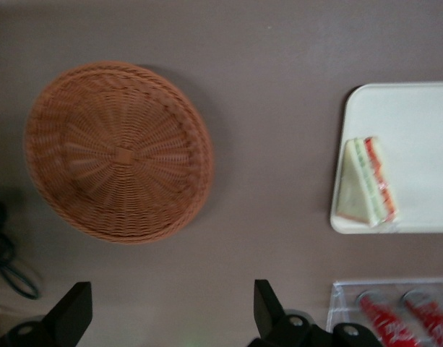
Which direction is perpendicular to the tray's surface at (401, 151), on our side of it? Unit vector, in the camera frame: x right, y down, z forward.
(0.02, 0.34, -0.94)
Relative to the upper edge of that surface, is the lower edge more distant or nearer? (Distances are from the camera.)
more distant
